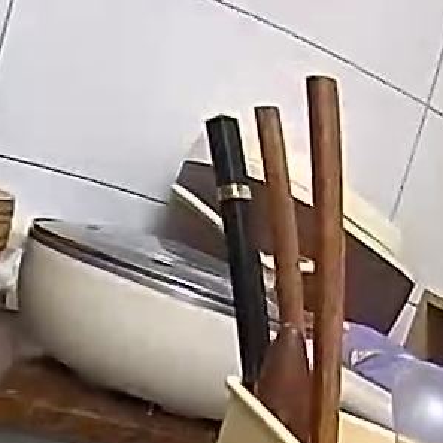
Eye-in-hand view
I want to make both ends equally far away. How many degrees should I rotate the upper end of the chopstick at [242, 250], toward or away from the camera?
Turn it 9° toward the camera

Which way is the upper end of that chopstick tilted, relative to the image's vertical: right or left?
Left

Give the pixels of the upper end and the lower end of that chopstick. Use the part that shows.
[219, 115] and [259, 386]

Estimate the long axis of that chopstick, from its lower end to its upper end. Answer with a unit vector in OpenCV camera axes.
x=-0.10, y=-0.98, z=0.19

